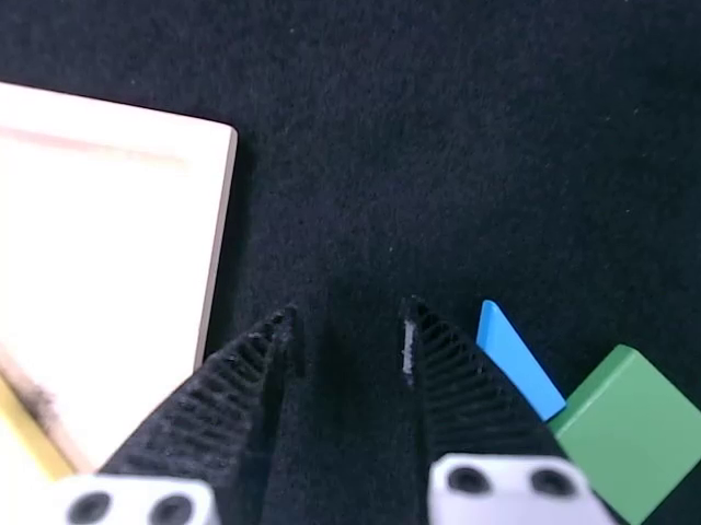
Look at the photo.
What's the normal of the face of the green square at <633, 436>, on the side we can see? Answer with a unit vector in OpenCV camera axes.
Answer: [0.05, 0.05, -1.00]
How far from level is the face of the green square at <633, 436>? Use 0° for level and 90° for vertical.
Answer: 1 degree
